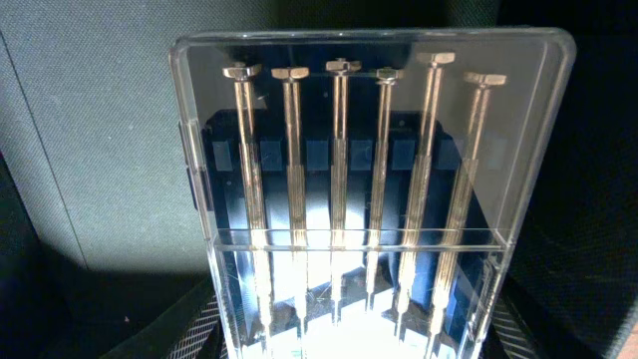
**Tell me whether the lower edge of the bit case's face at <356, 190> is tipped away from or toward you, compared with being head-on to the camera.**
Away from me

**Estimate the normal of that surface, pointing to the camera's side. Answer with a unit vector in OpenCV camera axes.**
[-0.04, 0.35, -0.94]

